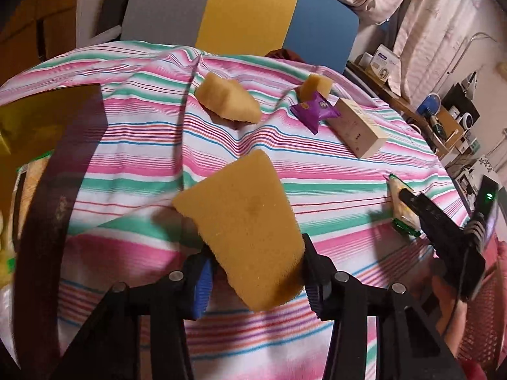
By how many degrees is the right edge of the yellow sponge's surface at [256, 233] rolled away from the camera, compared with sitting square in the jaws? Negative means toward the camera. 6
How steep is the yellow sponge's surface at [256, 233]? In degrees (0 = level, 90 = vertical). 34°
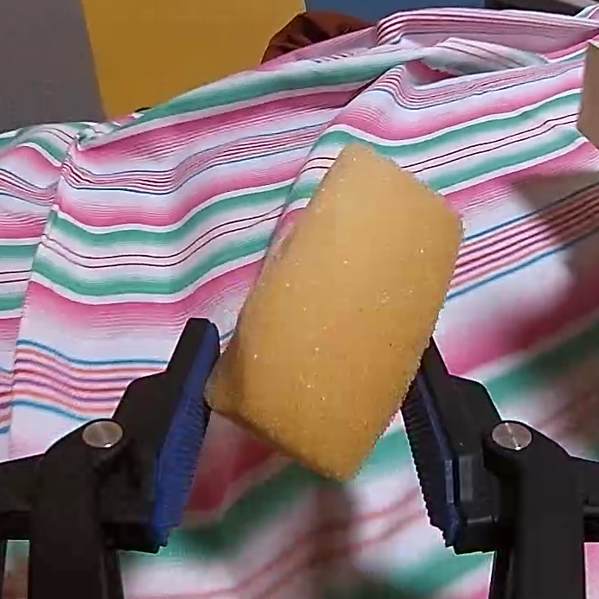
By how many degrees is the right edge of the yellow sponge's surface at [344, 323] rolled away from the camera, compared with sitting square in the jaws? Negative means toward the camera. 8
